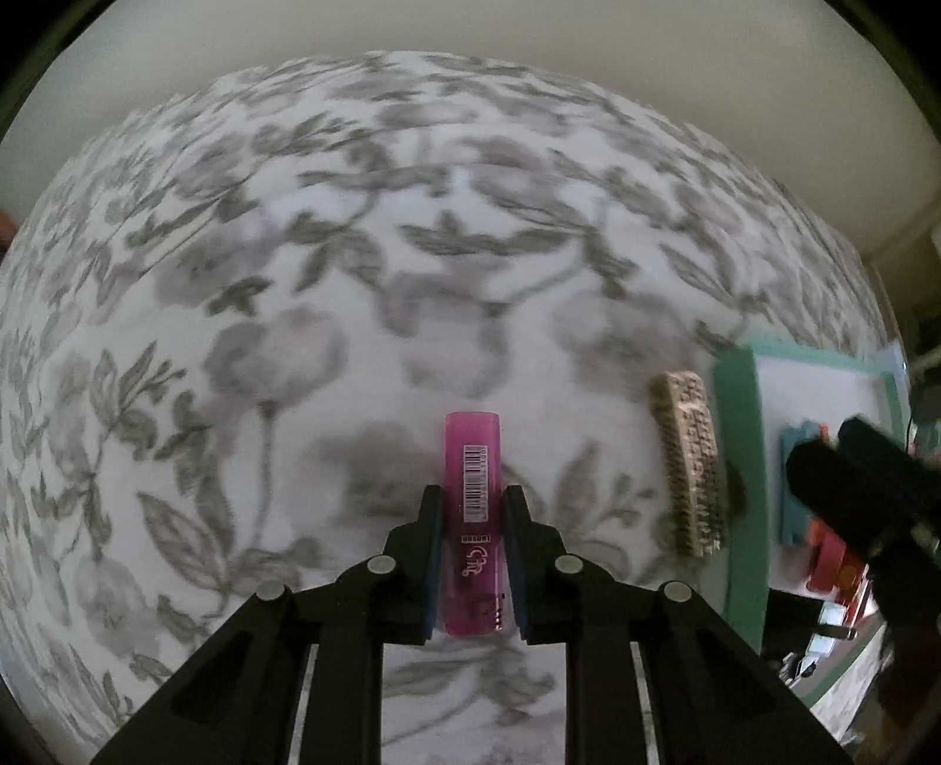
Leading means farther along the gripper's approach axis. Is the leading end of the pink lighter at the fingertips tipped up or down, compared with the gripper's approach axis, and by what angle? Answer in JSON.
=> {"direction": "up", "degrees": 59}
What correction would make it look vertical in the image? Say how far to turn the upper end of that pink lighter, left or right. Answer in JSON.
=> {"turn": "left", "degrees": 1}
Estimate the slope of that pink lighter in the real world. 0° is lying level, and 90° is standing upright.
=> 1 degree
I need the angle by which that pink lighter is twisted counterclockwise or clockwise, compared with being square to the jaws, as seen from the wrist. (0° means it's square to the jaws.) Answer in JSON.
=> {"direction": "clockwise", "degrees": 1}
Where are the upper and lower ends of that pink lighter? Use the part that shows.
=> (x=474, y=412) and (x=470, y=636)
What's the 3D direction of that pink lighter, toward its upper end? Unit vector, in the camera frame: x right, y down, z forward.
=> [0.02, -0.95, 0.32]
